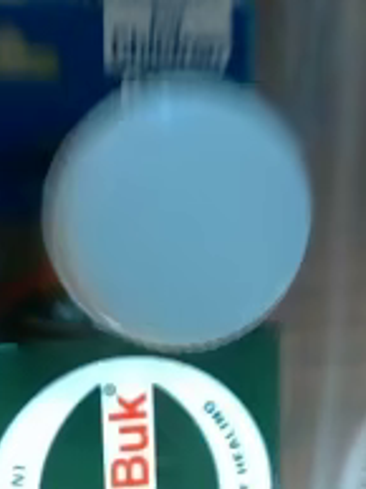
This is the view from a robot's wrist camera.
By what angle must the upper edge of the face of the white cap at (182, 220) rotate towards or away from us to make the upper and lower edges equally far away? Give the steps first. Normal (right, down, forward): (0.15, 0.05, -0.99)
Result: Turn it away from us by 1°
